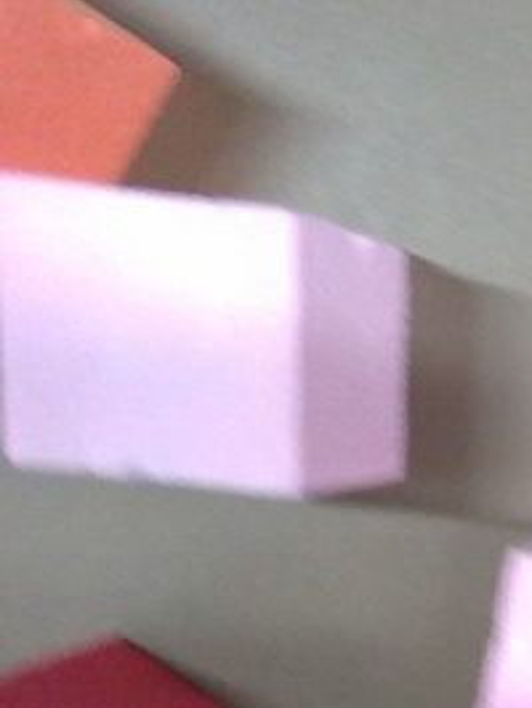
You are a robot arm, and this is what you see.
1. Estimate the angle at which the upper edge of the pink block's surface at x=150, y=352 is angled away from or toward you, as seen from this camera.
0°
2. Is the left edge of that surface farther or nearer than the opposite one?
farther
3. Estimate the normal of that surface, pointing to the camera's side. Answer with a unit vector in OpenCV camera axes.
[-0.45, -0.01, -0.90]
